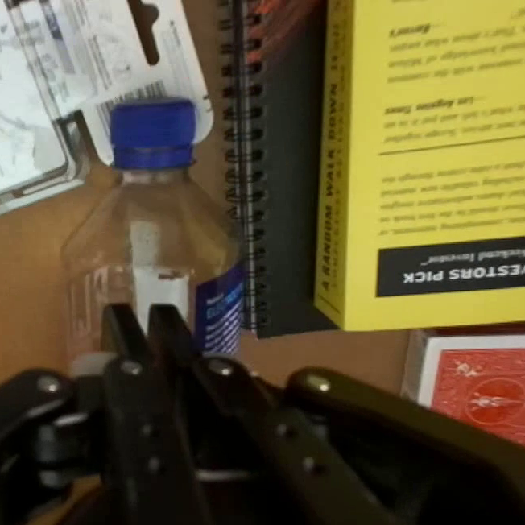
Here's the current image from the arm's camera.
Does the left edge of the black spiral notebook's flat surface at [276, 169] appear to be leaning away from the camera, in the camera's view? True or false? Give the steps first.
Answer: Normal (right, down, forward): [0.15, 0.35, -0.92]
Result: False
